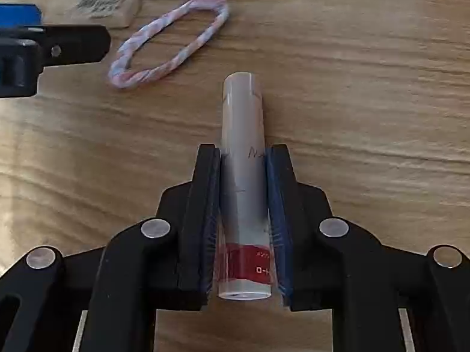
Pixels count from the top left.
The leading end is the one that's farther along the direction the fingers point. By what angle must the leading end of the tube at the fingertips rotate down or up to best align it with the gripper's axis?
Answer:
Turn it down by 31 degrees.
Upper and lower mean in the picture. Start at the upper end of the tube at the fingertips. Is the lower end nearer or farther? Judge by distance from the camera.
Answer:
Nearer.
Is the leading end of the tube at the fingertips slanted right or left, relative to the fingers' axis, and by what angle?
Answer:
Left by 2 degrees.
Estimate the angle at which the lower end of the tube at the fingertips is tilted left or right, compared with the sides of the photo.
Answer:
Right by 2 degrees.
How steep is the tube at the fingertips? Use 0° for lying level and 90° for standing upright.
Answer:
1 degree.
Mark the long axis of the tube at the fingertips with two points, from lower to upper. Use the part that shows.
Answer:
(x=248, y=301) and (x=239, y=72)
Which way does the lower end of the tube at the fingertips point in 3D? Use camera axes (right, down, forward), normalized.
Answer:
x=0.02, y=0.89, z=-0.46
